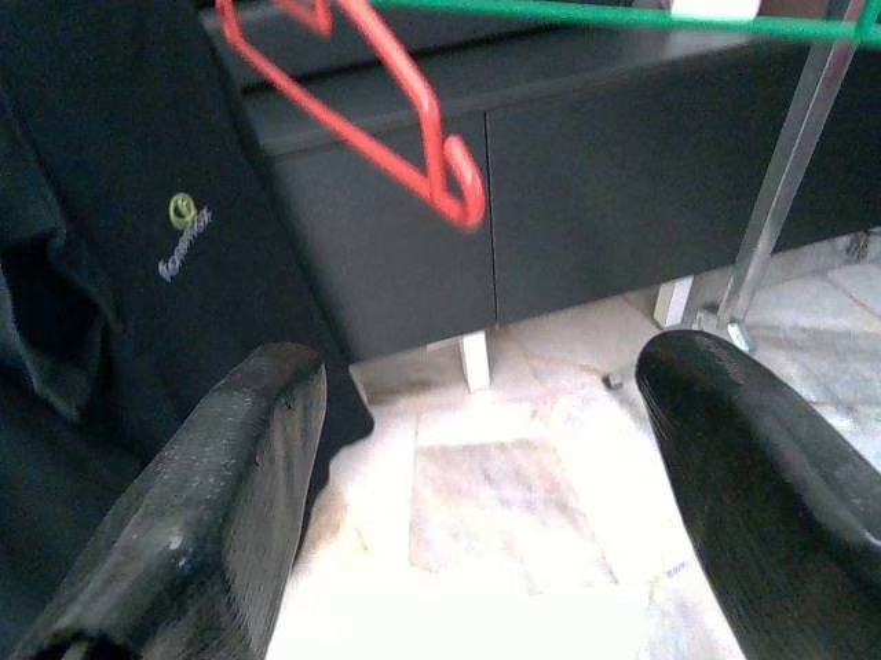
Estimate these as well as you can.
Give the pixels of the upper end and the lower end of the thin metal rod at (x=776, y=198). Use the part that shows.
(x=838, y=42) and (x=725, y=329)
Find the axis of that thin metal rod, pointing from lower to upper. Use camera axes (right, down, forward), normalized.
[-0.09, -0.70, -0.71]
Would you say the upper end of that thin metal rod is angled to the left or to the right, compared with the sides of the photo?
to the right
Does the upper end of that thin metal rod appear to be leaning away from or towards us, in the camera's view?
towards us
